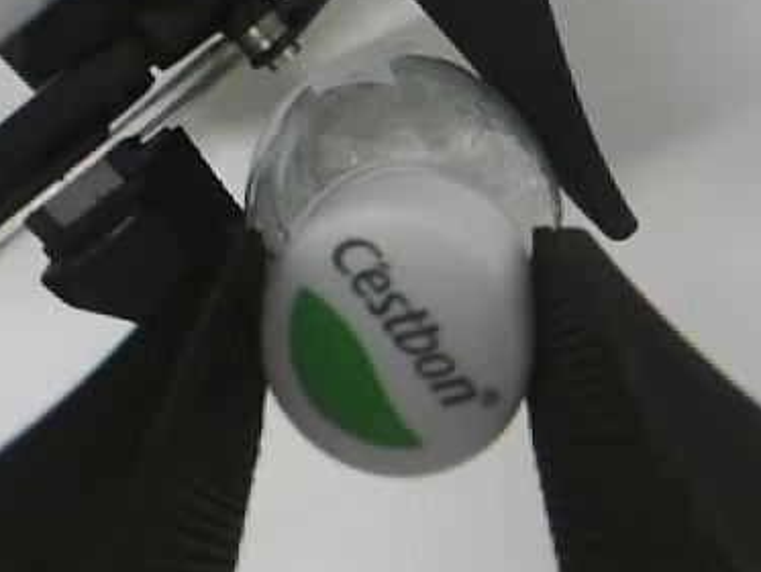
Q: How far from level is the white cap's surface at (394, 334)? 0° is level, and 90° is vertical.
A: 11°
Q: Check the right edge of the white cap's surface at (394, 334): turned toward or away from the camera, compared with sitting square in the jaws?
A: toward the camera
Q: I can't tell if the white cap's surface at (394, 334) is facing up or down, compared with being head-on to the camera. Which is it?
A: down
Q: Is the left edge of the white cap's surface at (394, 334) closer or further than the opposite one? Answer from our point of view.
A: further
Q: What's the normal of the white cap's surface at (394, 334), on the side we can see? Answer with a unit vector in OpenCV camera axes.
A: [-0.14, 0.34, -0.93]
